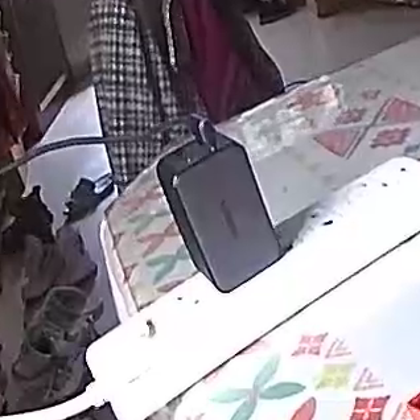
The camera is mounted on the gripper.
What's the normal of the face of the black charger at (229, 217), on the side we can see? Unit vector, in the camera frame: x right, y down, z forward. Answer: x=0.33, y=0.18, z=-0.93
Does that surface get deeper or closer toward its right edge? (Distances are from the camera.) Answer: Deeper
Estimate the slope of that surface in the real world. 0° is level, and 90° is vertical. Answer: 87 degrees
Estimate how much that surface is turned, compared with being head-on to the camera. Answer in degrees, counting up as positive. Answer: -11
